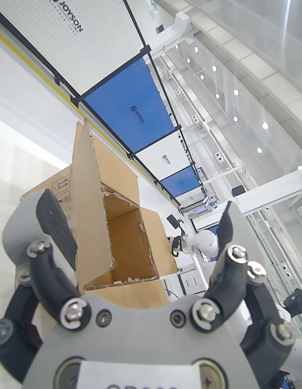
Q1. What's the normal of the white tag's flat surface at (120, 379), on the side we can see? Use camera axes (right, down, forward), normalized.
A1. (0.00, -0.76, -0.65)

